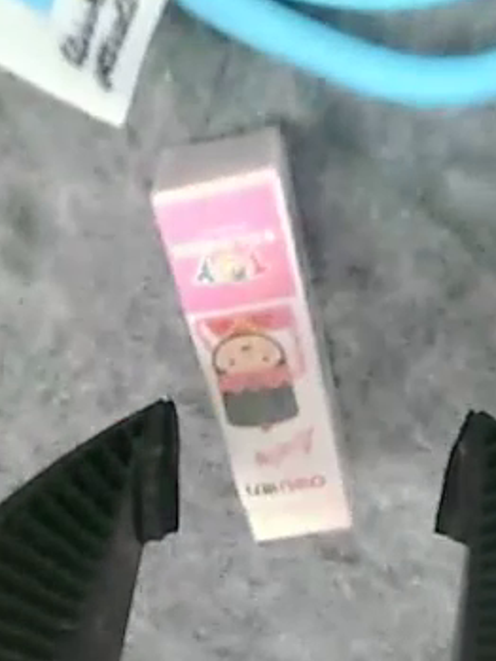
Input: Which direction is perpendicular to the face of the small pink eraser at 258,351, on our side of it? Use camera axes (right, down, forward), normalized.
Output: x=-0.02, y=0.54, z=-0.84
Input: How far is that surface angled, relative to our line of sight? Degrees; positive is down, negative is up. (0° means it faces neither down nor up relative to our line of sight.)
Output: 34
